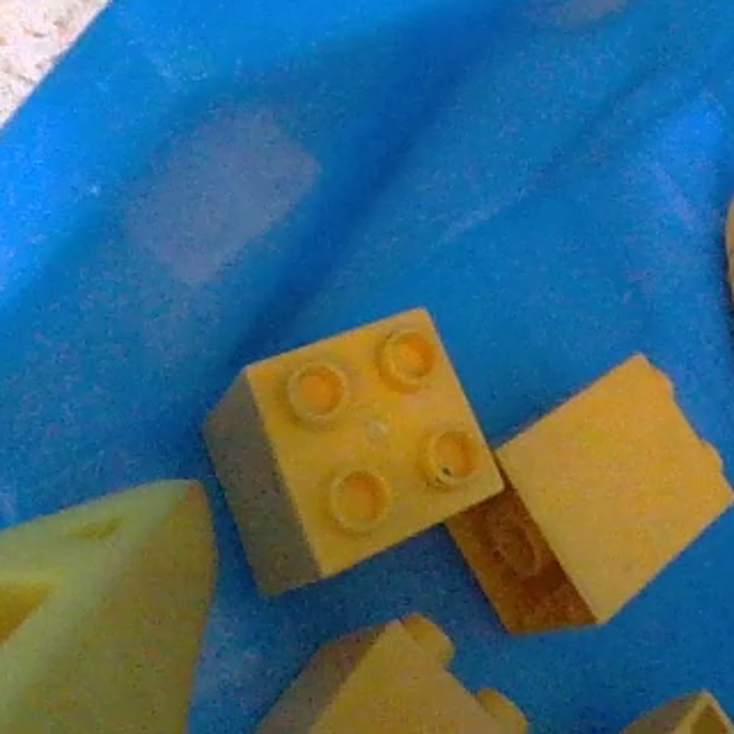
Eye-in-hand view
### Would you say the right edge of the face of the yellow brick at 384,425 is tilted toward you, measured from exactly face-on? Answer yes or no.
no

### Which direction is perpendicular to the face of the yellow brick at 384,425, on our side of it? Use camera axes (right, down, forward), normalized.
x=0.27, y=-0.23, z=-0.94

